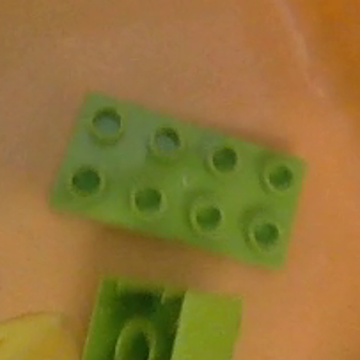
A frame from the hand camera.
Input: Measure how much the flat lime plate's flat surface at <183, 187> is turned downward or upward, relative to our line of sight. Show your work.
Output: Normal (right, down, forward): [0.13, -0.06, -0.99]
Result: 3 degrees up
